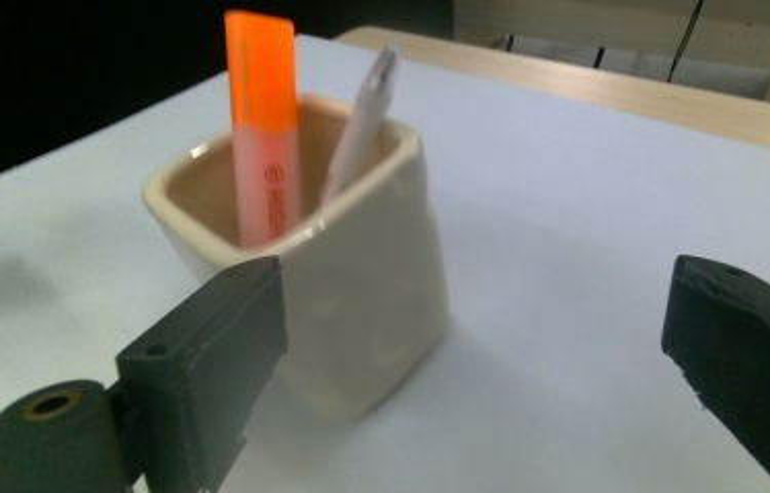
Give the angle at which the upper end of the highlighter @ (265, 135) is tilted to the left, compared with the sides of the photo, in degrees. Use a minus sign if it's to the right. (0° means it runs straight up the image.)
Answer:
3
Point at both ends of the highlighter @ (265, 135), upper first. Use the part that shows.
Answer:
(258, 13) and (271, 245)
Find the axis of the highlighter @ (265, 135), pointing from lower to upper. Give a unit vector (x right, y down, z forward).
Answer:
(0.00, -0.97, -0.23)
